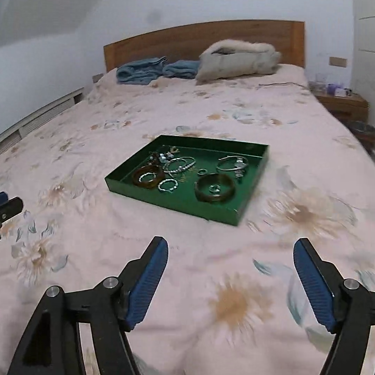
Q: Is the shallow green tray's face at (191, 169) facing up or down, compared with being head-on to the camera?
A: up
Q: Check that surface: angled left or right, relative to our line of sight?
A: left
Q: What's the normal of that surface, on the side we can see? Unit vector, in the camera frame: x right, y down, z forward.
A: [-0.17, -0.79, -0.59]
